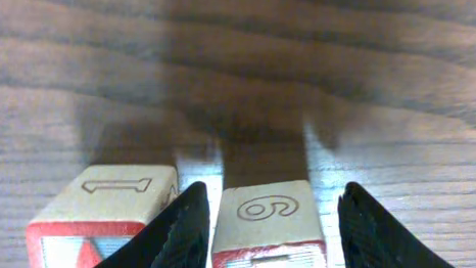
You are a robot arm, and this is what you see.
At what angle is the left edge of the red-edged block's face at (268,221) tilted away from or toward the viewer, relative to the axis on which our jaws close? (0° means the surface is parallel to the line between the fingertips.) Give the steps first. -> Normal (right, down, forward): [-0.13, -0.91, -0.40]
Line between the fingertips: [1.00, 0.02, -0.10]
Result: away by 6°
